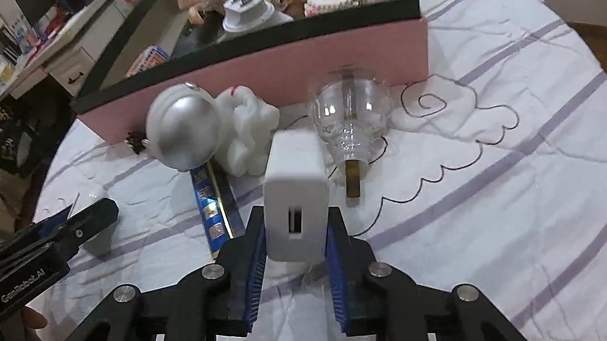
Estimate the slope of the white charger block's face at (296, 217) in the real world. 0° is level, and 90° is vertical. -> 50°
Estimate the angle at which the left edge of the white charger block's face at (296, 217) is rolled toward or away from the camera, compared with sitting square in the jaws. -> 4° away from the camera
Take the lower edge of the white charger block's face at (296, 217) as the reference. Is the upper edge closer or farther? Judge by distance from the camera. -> Closer
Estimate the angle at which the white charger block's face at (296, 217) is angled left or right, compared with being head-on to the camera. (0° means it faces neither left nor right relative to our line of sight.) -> 4° left
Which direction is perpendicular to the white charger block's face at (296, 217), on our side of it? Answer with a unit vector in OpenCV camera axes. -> [-0.04, 0.33, -0.94]
